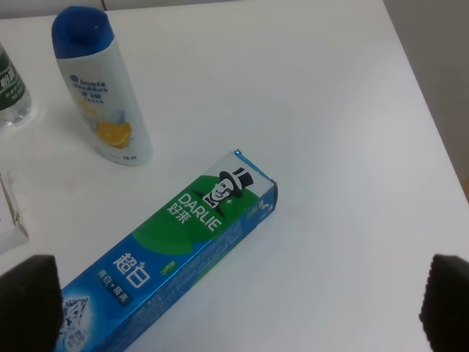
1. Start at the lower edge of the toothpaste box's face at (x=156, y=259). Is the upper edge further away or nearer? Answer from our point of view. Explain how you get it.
Normal (right, down, forward): [-0.04, -0.58, -0.81]
Result: Further away
